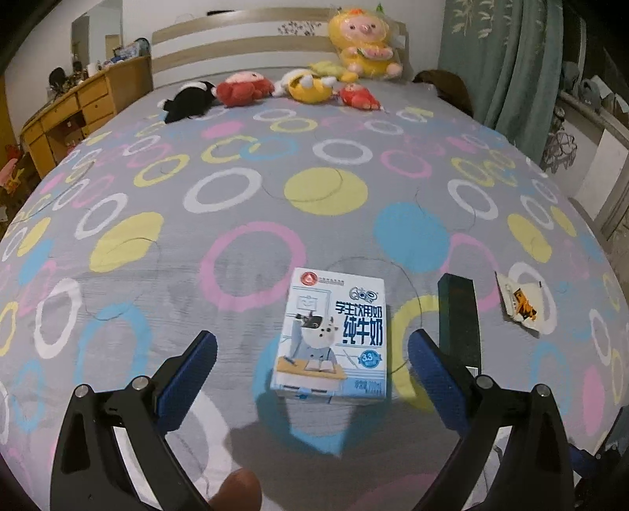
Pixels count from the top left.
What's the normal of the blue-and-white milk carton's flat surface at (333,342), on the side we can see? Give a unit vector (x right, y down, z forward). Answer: (0.07, -0.63, -0.78)
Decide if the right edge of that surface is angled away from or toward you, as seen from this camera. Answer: away
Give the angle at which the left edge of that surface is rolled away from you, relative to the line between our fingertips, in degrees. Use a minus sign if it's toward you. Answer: -3
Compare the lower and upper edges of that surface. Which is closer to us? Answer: lower
